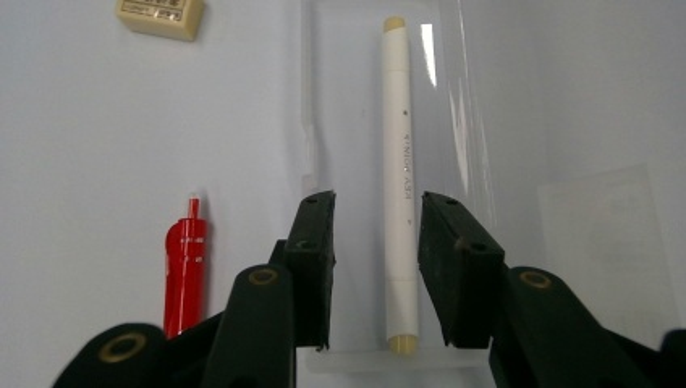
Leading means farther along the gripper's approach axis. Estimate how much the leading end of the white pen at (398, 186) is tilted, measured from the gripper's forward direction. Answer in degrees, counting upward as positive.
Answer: 62
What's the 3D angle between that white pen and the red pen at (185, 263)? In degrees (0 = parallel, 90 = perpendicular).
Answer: 2°
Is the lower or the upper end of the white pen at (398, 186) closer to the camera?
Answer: the lower end
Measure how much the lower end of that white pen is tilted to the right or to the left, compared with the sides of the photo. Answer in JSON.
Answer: {"direction": "right", "degrees": 2}
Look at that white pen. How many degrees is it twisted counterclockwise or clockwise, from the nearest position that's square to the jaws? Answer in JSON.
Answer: {"direction": "none", "degrees": 0}
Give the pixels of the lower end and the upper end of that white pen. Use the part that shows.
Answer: (403, 352) and (393, 16)
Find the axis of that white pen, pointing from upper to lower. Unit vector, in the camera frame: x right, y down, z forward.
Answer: [0.00, 0.99, -0.17]
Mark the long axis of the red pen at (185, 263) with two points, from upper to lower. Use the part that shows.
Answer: (192, 196) and (178, 336)
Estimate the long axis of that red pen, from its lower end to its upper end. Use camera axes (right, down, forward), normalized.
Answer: [0.03, -0.99, 0.17]
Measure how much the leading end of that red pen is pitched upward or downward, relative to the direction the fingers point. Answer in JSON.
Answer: {"direction": "up", "degrees": 62}
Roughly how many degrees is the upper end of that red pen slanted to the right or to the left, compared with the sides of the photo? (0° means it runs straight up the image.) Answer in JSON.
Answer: {"direction": "right", "degrees": 6}
